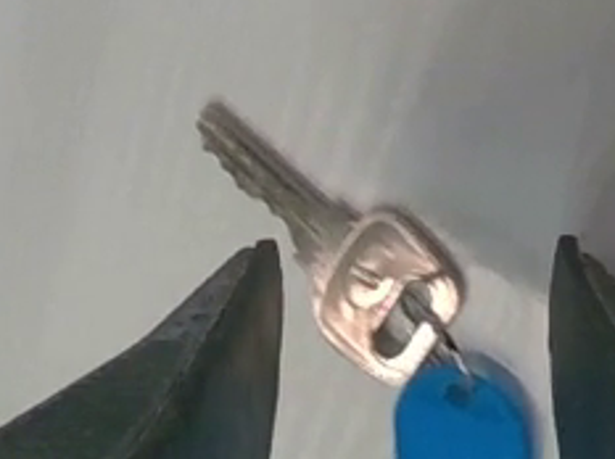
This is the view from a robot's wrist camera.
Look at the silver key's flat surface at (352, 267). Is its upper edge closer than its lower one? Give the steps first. Normal (right, down, forward): [-0.62, 0.22, -0.75]
Result: Yes.
